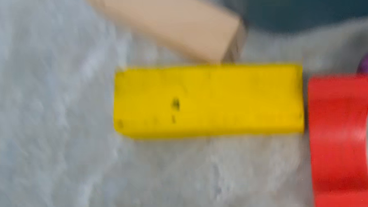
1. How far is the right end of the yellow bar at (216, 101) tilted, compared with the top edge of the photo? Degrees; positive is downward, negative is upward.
-2
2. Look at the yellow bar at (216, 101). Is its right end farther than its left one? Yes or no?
No.
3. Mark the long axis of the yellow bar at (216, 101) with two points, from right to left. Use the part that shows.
(303, 98) and (109, 106)
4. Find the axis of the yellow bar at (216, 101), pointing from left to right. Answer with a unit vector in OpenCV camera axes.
x=0.92, y=-0.10, z=-0.39
